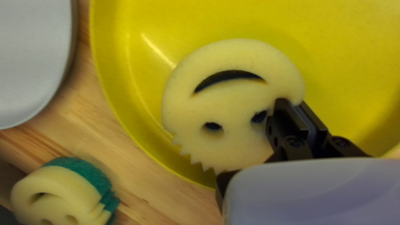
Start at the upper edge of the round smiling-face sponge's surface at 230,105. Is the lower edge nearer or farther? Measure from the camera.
Farther.
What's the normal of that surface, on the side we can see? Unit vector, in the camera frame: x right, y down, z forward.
x=-0.10, y=0.44, z=-0.89
